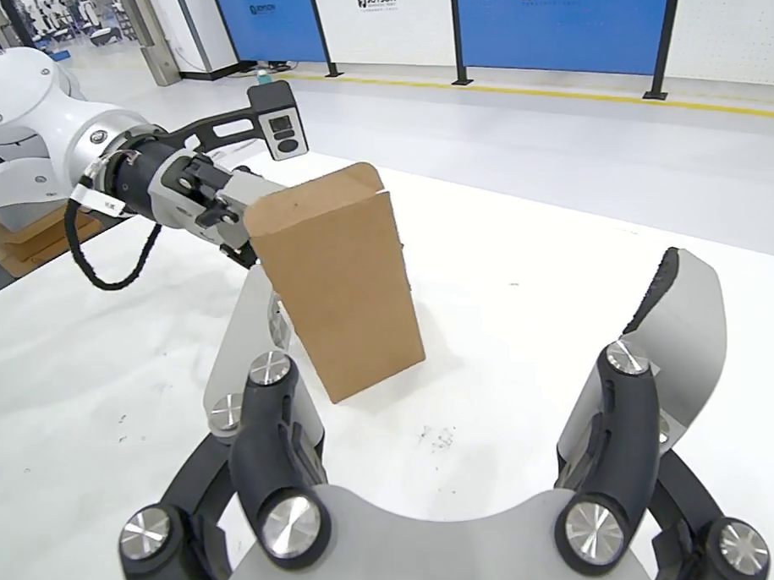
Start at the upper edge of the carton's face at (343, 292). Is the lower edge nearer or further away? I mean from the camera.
Further away.
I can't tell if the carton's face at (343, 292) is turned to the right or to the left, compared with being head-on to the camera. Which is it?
Right.
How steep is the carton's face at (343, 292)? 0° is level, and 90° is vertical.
87 degrees.
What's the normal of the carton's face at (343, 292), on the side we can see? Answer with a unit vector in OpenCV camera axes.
(0.34, 0.60, -0.72)
